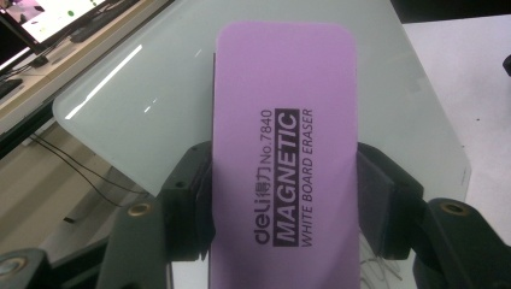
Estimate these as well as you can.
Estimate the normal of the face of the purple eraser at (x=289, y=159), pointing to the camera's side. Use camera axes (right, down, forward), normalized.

[0.06, -0.06, -1.00]

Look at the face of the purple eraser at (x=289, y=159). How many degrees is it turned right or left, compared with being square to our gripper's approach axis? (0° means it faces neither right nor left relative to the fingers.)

right by 4 degrees

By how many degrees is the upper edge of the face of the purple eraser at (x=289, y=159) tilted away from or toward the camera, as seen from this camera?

0 degrees

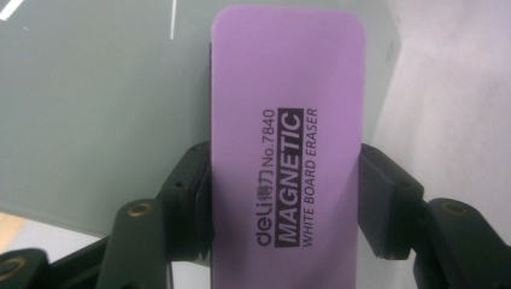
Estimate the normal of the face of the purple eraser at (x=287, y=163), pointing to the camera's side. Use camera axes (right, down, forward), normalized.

[0.07, 0.05, -1.00]

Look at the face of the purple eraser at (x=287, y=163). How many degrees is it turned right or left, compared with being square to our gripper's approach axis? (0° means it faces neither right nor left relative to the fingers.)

right by 4 degrees

